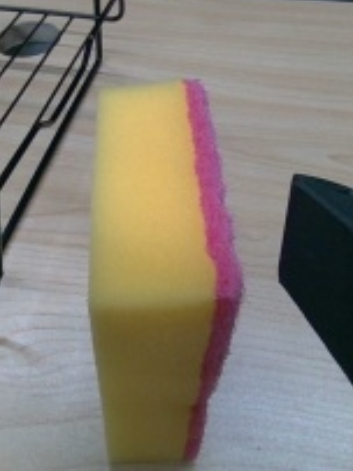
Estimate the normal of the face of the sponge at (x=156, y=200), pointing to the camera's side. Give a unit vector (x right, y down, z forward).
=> x=-0.01, y=-0.61, z=-0.79
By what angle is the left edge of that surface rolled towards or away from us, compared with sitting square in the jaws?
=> away from us by 7°
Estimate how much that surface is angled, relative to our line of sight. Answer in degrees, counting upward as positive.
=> 41
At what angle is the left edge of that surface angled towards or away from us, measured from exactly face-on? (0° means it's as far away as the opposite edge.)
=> away from us by 3°
